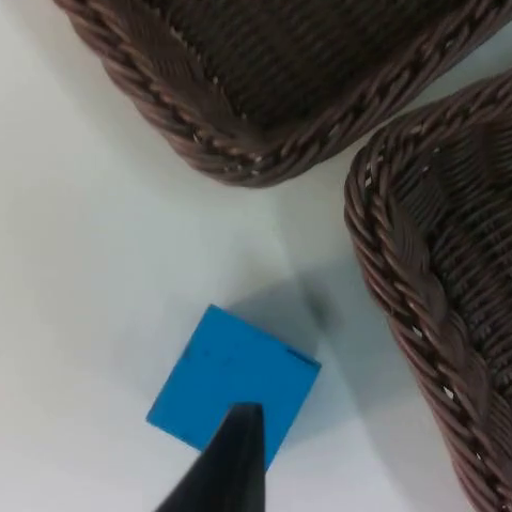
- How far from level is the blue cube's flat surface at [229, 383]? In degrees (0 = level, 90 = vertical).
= 0°.
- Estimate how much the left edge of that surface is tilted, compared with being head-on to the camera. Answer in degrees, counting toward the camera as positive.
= -4
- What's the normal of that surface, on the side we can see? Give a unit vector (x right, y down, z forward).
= [-0.03, -0.16, -0.99]
